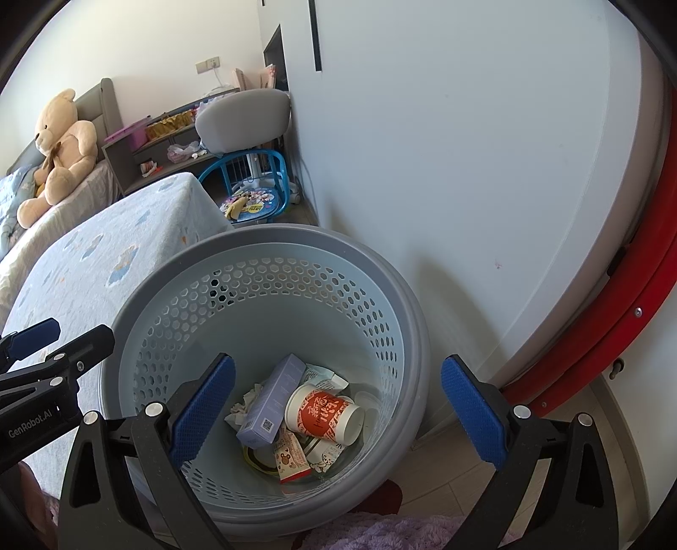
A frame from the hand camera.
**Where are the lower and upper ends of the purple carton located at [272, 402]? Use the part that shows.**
[249, 448] and [295, 355]

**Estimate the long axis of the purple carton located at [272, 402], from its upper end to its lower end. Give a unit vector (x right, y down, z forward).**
x=-0.19, y=0.39, z=-0.90

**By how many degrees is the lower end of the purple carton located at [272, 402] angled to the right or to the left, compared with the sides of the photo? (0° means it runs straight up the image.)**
To the left by 26 deg.

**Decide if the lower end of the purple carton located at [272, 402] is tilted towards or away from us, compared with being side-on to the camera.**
Towards us.

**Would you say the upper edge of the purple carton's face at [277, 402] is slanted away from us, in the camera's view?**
Yes.

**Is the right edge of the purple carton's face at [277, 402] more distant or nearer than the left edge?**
More distant.

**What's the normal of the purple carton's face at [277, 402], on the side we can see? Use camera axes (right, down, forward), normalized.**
x=0.69, y=-0.60, z=-0.40

